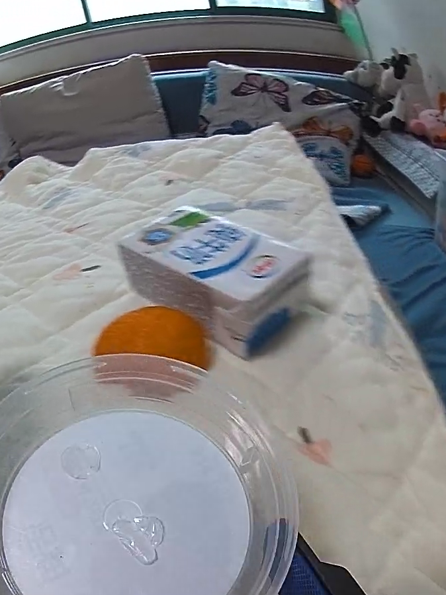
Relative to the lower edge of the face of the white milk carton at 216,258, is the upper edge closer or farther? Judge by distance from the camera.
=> farther
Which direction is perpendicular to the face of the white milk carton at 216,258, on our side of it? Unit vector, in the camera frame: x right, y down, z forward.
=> (-0.05, -0.78, -0.62)
